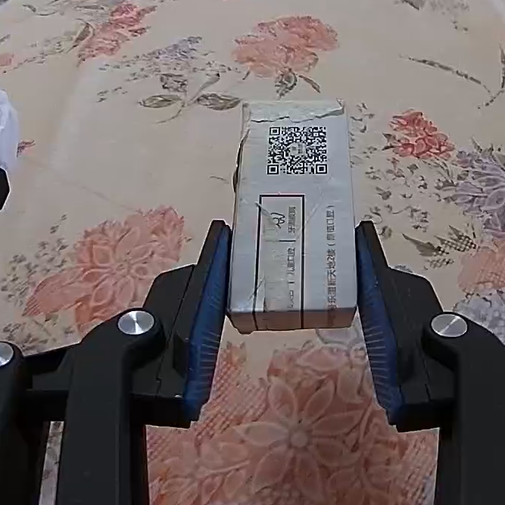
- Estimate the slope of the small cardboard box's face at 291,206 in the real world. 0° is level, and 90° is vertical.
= 17°
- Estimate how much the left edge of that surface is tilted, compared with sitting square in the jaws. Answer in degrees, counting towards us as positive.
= -4
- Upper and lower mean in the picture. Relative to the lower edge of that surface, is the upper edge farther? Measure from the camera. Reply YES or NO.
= YES
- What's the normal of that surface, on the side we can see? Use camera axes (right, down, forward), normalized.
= (-0.13, -0.39, -0.91)
